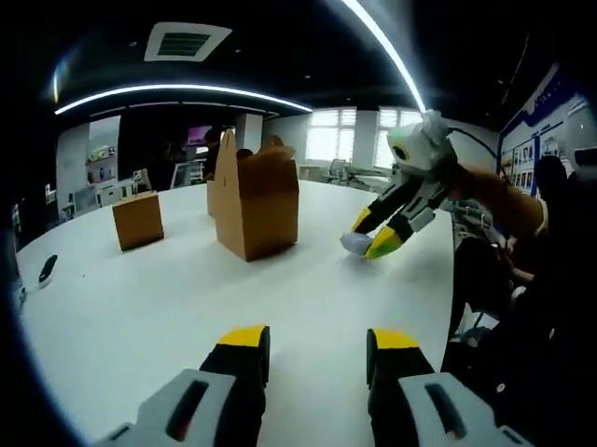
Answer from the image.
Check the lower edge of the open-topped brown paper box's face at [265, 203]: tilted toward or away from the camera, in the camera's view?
away
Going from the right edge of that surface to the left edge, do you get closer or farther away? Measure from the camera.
closer
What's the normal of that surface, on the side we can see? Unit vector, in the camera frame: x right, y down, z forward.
x=0.70, y=0.22, z=-0.68
